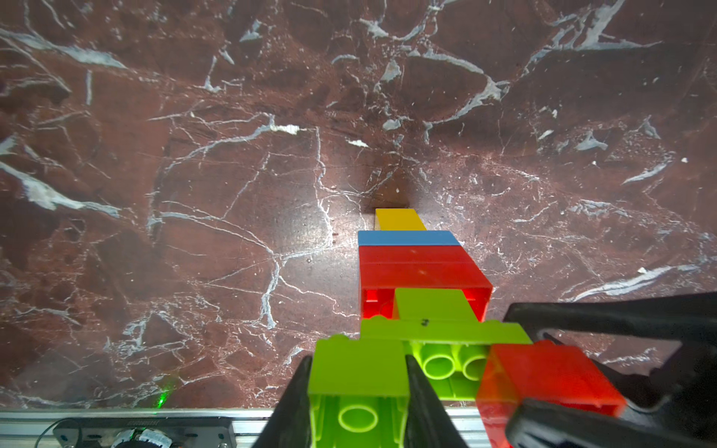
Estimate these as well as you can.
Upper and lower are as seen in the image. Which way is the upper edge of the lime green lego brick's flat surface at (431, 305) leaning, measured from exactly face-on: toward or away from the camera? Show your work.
Normal (right, down, forward): [0.01, -0.91, -0.42]
Result: Away
